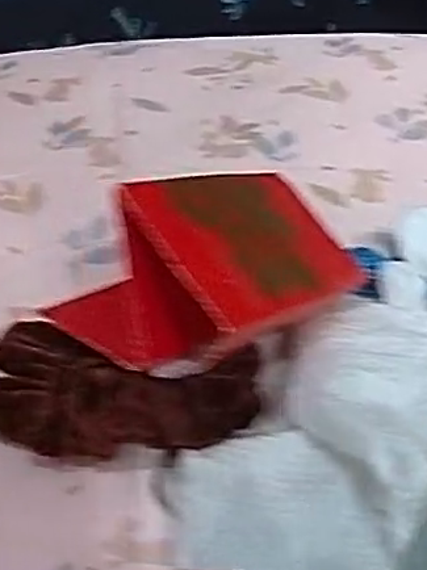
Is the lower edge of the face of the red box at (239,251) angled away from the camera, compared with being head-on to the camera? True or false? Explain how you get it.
Normal (right, down, forward): [0.59, -0.62, -0.52]
Result: false
